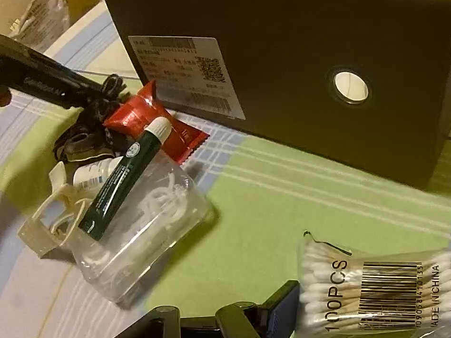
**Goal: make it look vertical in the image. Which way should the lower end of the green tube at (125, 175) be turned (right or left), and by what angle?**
Turn it right by 35°.

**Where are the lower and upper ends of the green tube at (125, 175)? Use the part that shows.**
(87, 235) and (167, 119)

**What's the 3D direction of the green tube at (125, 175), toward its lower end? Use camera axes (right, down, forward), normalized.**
(-0.56, 0.78, -0.29)

